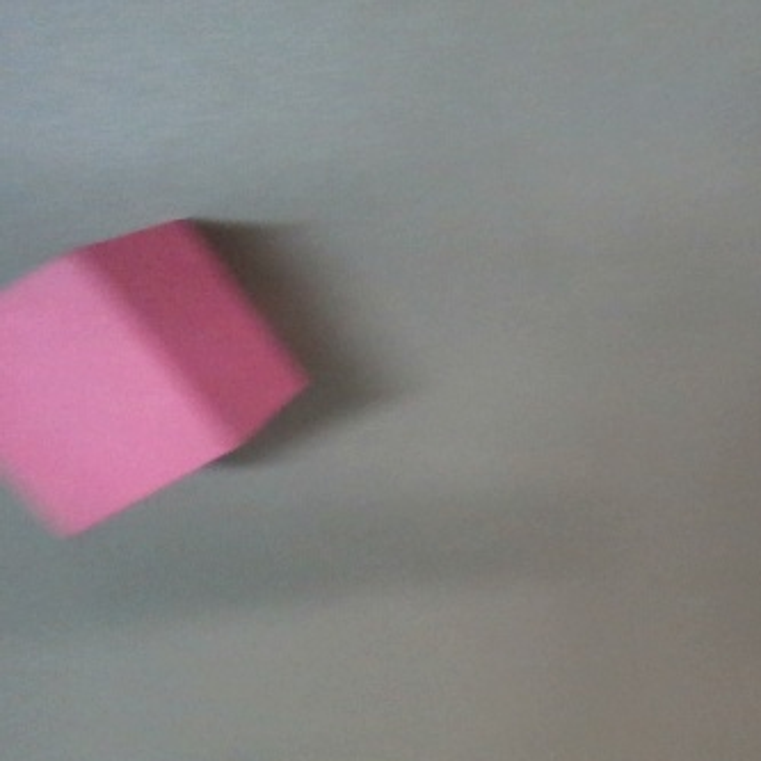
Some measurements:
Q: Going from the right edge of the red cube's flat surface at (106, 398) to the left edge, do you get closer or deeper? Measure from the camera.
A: deeper
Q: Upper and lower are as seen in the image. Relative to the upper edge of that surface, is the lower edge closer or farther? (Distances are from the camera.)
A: farther
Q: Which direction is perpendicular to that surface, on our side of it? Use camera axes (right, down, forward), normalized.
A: [-0.31, 0.29, -0.91]
